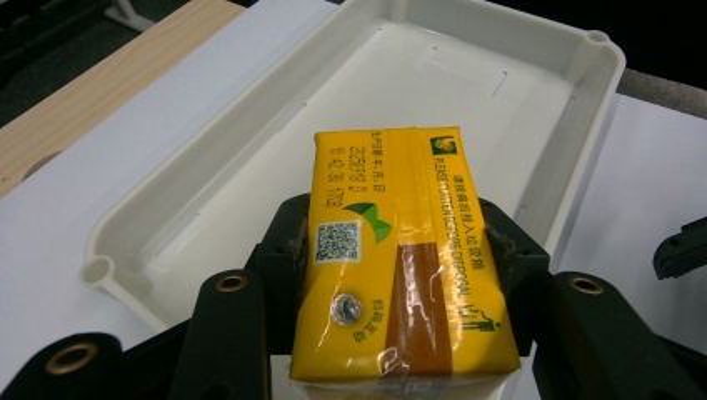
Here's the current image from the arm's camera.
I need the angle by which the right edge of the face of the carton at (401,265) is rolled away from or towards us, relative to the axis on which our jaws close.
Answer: 1° away
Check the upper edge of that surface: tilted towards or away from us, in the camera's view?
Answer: away
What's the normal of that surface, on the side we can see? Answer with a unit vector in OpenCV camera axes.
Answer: x=0.02, y=-0.57, z=-0.82
